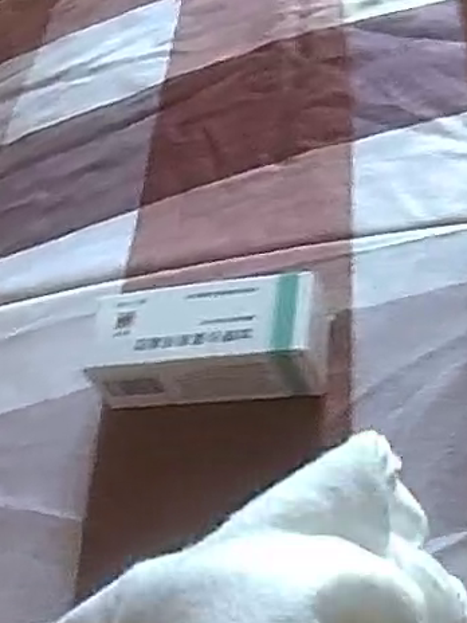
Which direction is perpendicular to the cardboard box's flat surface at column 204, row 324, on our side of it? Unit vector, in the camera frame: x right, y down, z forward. x=-0.32, y=-0.57, z=-0.75
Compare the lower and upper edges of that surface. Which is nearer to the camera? Lower
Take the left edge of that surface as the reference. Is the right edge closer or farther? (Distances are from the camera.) Closer
